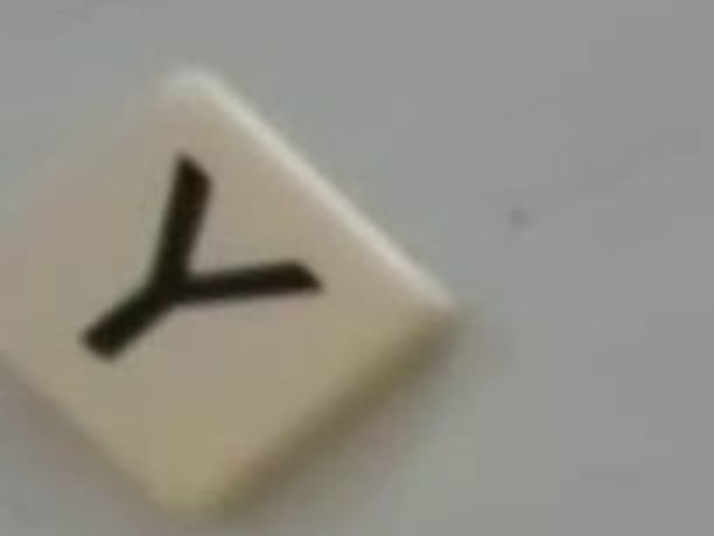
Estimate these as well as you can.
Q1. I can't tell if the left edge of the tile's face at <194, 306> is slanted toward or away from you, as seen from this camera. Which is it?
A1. away

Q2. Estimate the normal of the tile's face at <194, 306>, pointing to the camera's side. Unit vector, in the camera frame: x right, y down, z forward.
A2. (-0.39, -0.14, -0.91)

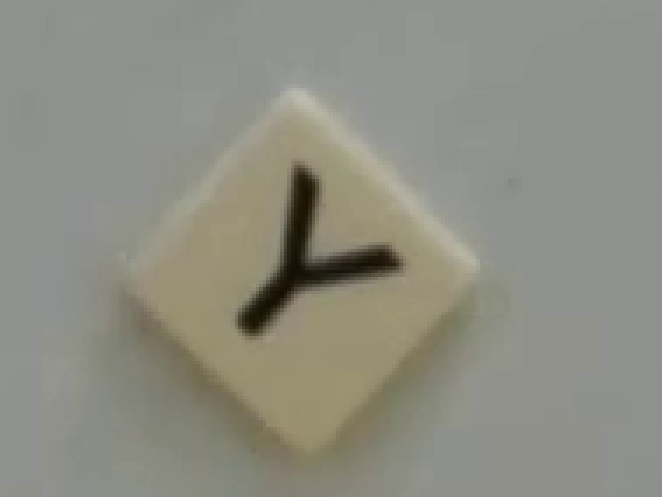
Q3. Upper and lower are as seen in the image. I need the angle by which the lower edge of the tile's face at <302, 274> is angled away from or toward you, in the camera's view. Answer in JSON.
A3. {"direction": "away", "degrees": 1}

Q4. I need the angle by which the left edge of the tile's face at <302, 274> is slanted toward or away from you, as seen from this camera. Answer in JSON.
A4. {"direction": "away", "degrees": 1}

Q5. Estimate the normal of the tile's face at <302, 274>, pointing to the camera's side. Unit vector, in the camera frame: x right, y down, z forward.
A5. (-0.01, 0.00, -1.00)

